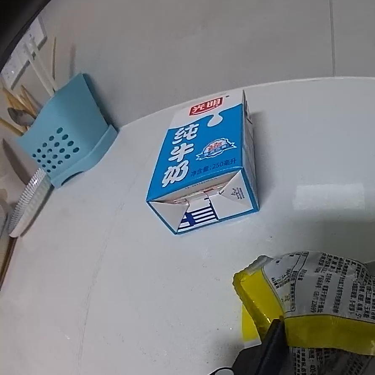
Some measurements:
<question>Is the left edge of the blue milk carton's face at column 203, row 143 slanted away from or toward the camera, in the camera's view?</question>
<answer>away</answer>
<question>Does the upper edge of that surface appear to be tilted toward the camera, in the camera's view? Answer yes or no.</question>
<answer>no</answer>
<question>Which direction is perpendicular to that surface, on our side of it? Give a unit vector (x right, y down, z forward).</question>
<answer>[-0.47, -0.66, -0.59]</answer>
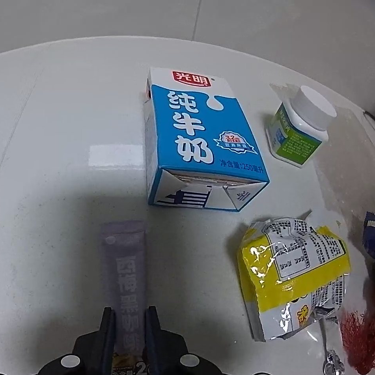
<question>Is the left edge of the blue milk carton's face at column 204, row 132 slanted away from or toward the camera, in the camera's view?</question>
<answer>toward</answer>
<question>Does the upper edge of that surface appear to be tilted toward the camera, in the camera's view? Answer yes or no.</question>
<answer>no</answer>
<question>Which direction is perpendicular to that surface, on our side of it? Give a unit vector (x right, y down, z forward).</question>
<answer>[0.25, -0.56, -0.79]</answer>
